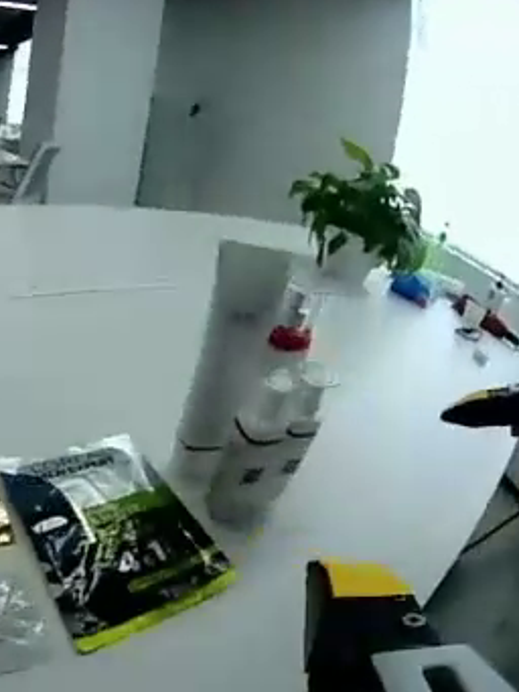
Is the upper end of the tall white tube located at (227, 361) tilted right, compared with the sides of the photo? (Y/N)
Y
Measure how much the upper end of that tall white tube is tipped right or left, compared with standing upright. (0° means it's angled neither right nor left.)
1° right
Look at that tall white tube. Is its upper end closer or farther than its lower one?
closer
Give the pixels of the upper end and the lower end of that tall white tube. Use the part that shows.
(262, 244) and (183, 476)
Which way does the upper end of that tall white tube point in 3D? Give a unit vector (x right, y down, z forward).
x=0.33, y=-0.88, z=-0.35
